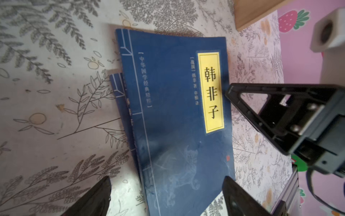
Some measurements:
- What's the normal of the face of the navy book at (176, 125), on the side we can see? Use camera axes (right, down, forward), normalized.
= x=0.52, y=-0.02, z=-0.85
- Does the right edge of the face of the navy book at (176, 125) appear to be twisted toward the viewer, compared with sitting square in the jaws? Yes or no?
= no
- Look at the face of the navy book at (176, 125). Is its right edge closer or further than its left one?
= further
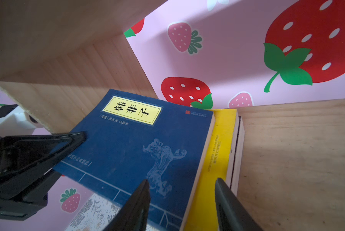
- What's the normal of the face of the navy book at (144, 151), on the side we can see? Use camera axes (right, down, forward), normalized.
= x=-0.19, y=-0.63, z=-0.75
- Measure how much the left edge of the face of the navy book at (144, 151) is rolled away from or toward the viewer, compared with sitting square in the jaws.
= 8° away from the viewer
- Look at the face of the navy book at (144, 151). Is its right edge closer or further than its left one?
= closer
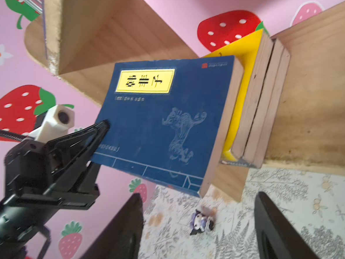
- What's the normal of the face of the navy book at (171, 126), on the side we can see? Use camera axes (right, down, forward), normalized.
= x=-0.59, y=-0.35, z=-0.72
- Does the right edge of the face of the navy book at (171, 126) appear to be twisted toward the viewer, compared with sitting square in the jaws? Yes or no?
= yes
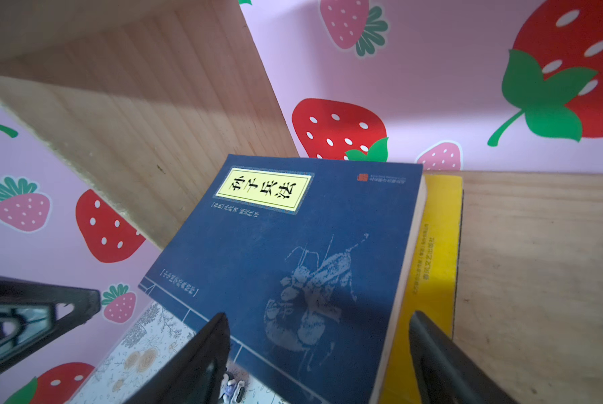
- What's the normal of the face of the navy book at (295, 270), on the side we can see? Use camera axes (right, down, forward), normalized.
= x=-0.40, y=-0.59, z=-0.70
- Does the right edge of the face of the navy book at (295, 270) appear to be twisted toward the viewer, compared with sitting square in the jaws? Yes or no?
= yes
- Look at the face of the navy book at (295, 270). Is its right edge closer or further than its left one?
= closer
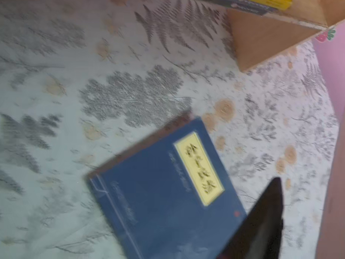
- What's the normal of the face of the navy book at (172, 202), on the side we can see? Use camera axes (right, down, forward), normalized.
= x=0.43, y=-0.11, z=-0.90
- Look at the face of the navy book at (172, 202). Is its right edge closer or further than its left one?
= further
